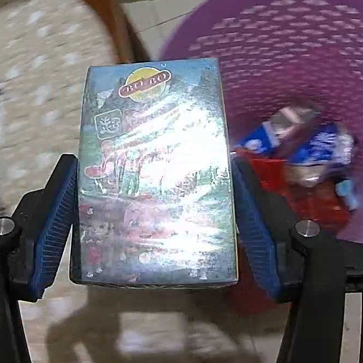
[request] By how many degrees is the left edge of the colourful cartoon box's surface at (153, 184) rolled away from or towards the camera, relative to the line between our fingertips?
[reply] 8° away
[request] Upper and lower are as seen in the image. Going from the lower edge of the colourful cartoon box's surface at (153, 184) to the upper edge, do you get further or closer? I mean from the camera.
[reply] further
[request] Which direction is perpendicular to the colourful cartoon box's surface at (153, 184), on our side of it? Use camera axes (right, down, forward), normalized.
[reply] (-0.05, -0.22, -0.97)
